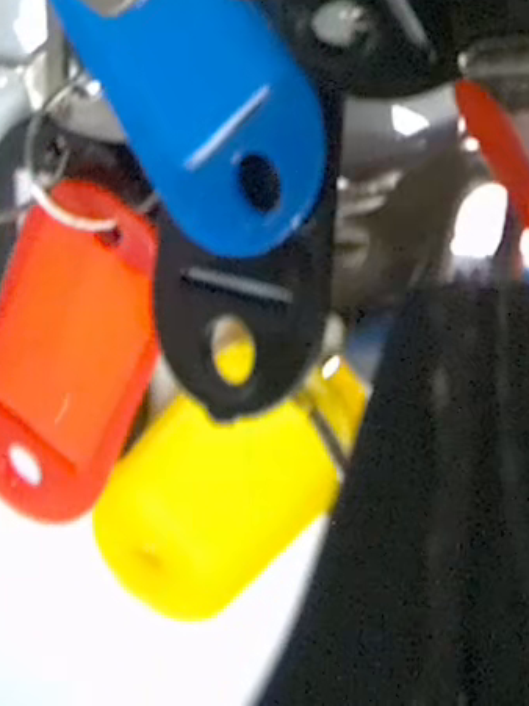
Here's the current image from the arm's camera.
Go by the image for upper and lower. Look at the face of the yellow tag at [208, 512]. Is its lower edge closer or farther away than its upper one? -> Farther away
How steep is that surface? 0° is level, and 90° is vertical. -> 2°
